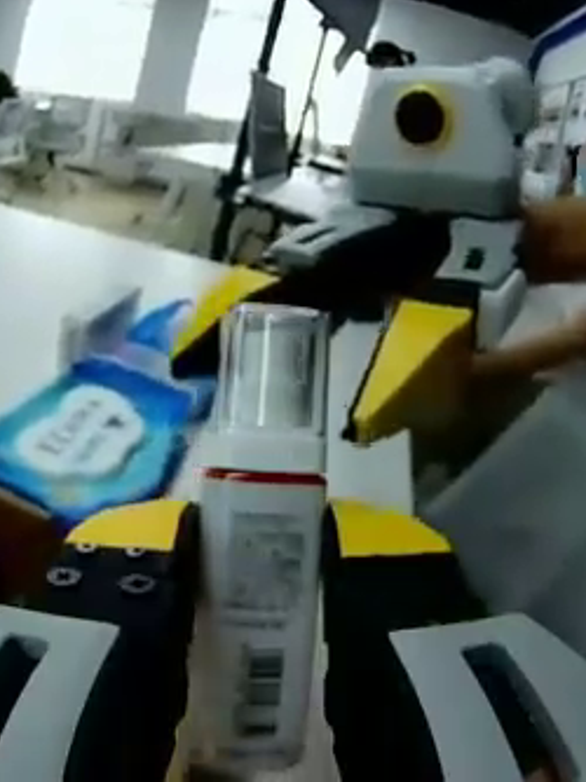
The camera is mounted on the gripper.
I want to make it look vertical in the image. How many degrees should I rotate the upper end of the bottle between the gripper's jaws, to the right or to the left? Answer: Turn it 4 deg left.
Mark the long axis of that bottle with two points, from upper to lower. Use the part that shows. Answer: (277, 305) and (243, 771)
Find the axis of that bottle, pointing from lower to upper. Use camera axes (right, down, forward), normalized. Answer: x=0.05, y=-0.99, z=0.12
